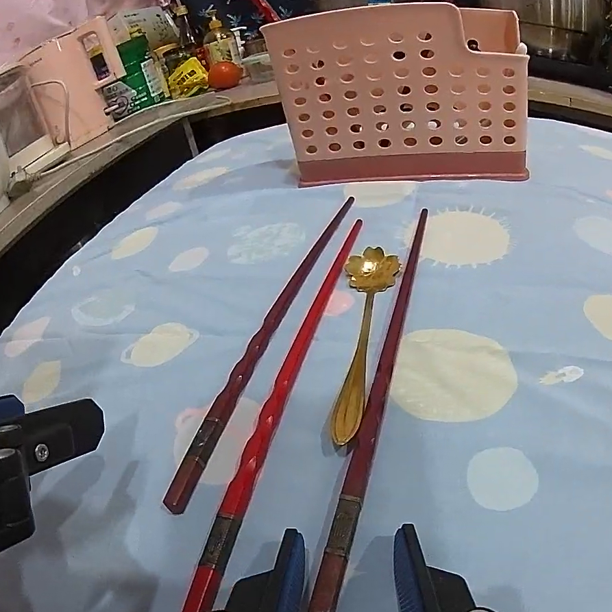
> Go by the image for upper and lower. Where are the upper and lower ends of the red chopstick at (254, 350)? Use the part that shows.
(353, 198) and (170, 511)
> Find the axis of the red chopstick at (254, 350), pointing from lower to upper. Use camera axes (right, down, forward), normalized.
x=0.34, y=-0.62, z=0.70
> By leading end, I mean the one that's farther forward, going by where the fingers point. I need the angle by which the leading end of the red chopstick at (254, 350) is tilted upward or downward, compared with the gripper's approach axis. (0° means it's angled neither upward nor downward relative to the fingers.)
Up by 43°.
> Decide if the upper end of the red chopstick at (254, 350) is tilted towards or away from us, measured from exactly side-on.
Away.
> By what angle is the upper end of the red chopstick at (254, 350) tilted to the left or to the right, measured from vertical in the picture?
Right by 30°.
